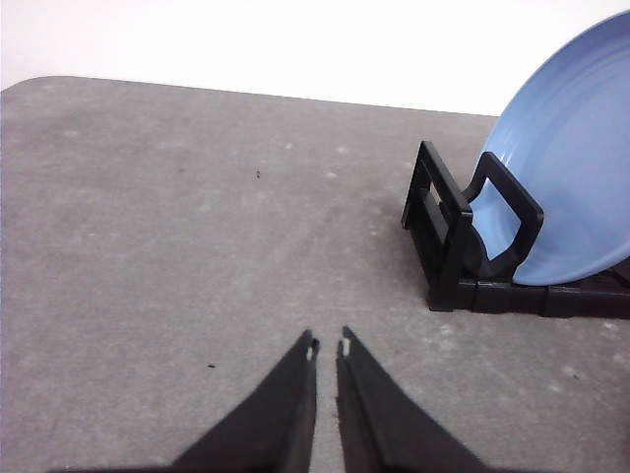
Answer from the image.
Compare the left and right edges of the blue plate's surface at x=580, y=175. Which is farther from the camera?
Left.
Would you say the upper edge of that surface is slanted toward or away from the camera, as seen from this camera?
Away.
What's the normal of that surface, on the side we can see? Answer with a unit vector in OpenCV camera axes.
[-0.90, -0.35, -0.25]
